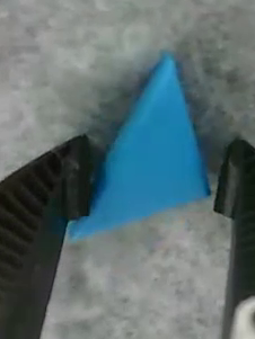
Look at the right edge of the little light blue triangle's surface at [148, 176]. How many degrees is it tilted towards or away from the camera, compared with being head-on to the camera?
Away by 5 deg
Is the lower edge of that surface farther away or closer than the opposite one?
Farther away
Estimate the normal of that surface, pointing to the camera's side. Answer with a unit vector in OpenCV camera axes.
(0.03, 0.51, -0.86)
